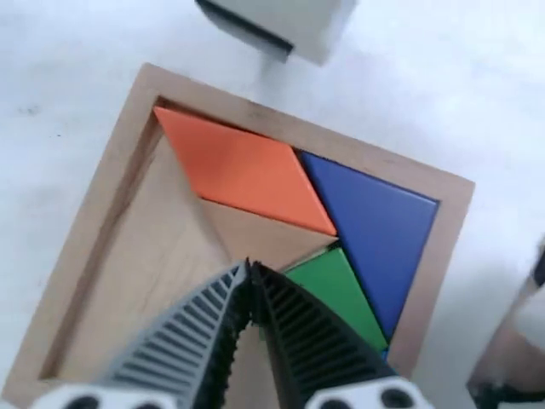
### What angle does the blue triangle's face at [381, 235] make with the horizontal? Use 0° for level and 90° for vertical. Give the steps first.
Normal (right, down, forward): x=-0.01, y=-0.09, z=-1.00
Up: x=-0.05, y=-0.10, z=-0.99
Result: 2°

